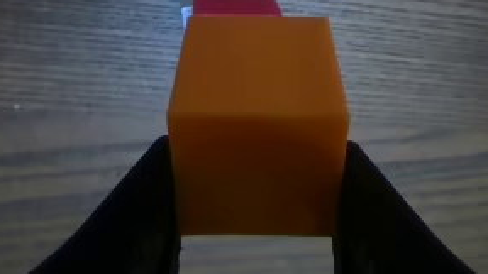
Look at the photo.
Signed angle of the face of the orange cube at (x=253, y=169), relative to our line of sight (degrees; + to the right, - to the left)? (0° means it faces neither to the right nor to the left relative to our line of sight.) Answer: 1
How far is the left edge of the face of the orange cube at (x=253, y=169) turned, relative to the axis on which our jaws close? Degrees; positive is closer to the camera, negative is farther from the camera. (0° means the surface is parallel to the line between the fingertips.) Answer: 4
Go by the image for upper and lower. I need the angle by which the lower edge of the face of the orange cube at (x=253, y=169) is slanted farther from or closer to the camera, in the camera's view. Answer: 39 degrees farther from the camera
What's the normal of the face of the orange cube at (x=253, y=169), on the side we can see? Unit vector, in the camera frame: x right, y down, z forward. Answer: x=-0.01, y=0.58, z=-0.81
